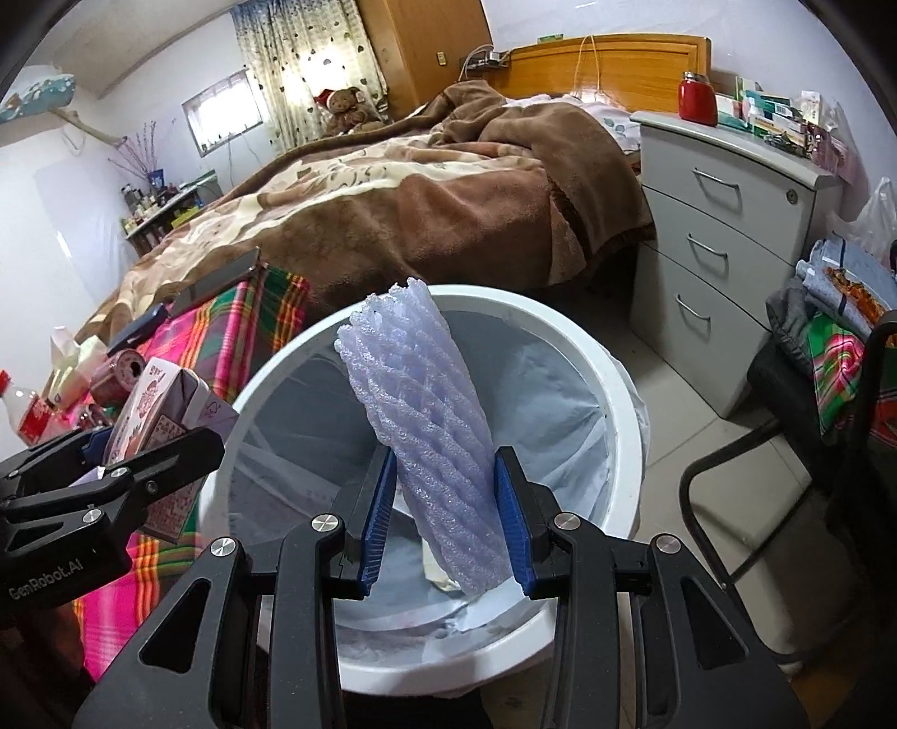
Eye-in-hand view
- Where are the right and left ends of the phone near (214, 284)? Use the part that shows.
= (262, 257) and (167, 313)
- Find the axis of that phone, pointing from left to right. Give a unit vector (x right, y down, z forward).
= x=0.92, y=-0.37, z=0.11
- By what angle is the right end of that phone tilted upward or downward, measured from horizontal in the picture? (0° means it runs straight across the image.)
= 30 deg upward
